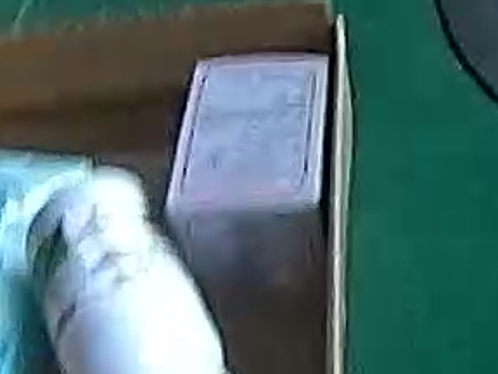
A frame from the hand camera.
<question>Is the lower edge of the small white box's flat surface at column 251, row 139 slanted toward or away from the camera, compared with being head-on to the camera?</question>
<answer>toward the camera</answer>
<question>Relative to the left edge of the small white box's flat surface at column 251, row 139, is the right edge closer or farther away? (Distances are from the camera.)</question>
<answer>closer</answer>
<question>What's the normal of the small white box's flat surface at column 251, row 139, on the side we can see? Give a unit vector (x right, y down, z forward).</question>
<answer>x=-0.20, y=-0.66, z=-0.72</answer>
